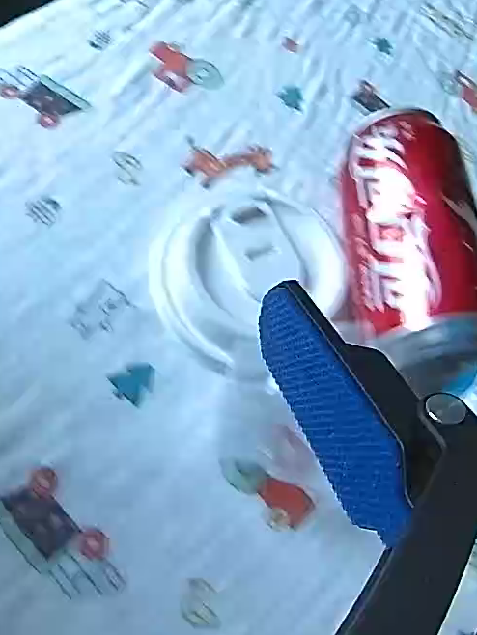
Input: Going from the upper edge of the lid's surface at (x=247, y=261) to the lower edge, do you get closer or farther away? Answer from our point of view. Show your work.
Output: Normal (right, down, forward): [0.25, -0.37, -0.90]
Result: Closer.
